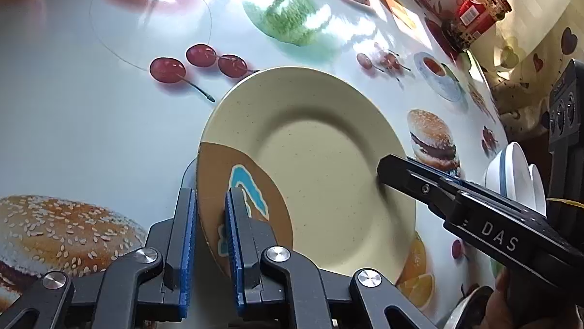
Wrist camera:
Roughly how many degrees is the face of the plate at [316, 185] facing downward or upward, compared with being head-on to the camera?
12° up
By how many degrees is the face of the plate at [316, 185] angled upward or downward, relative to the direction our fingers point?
37° up
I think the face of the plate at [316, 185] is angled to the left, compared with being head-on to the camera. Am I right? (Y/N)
N
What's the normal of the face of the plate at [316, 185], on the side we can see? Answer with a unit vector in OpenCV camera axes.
(0.52, -0.23, -0.82)
